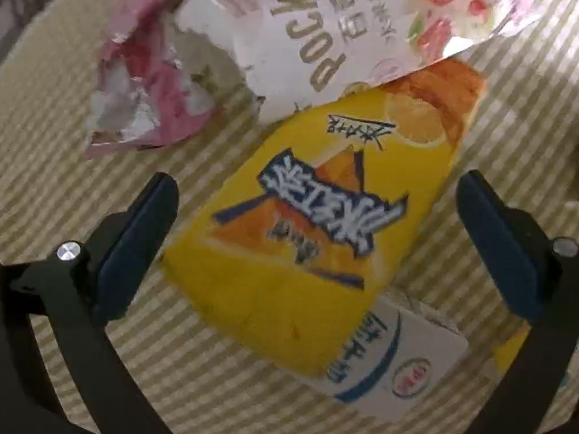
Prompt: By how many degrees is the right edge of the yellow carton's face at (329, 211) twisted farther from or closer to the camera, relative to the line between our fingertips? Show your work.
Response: Normal (right, down, forward): x=0.02, y=-0.27, z=-0.96
Line between the fingertips: x=1.00, y=0.02, z=-0.07
Result: farther by 5 degrees

